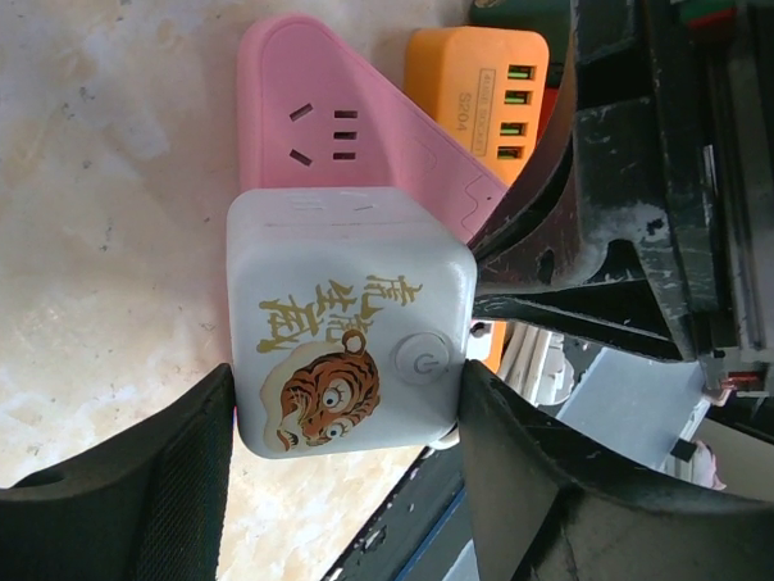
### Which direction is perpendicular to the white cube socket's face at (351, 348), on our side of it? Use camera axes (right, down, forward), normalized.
(0.24, 0.35, -0.91)

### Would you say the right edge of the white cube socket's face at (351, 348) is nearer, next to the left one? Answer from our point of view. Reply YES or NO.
NO

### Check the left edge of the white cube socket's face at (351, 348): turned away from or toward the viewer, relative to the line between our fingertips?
toward the viewer

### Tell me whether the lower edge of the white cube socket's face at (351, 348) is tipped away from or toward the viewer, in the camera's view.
away from the viewer

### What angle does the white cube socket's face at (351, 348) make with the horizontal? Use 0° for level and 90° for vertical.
31°

